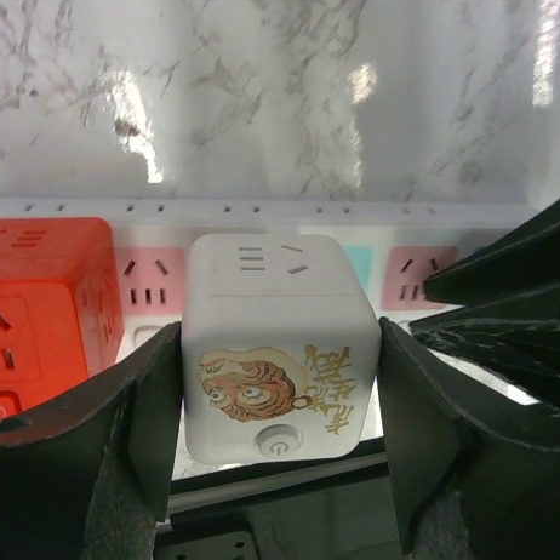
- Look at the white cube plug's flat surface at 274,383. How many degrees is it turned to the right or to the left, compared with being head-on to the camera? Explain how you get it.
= Normal (right, down, forward): x=0.13, y=0.47, z=-0.87
Result: Right by 9 degrees.
